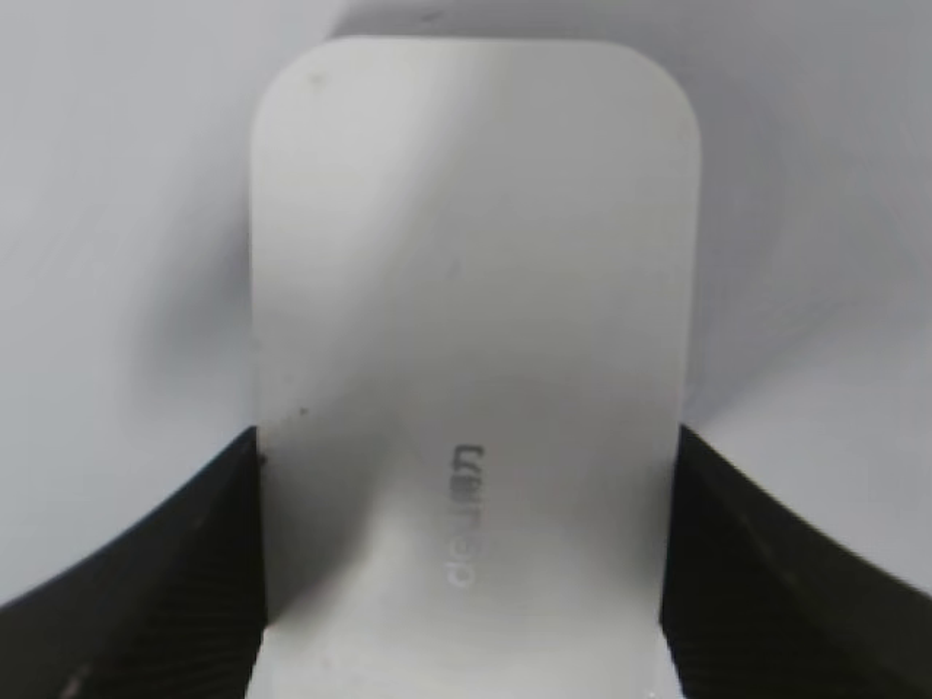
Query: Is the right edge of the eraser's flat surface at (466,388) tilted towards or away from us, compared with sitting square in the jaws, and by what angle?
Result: 3° towards
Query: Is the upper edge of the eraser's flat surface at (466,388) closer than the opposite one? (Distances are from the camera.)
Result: yes
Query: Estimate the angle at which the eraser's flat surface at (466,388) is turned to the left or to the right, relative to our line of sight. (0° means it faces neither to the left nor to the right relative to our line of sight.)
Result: 2° left
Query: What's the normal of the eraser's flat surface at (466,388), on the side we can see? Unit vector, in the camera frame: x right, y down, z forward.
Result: [-0.03, 0.23, -0.97]
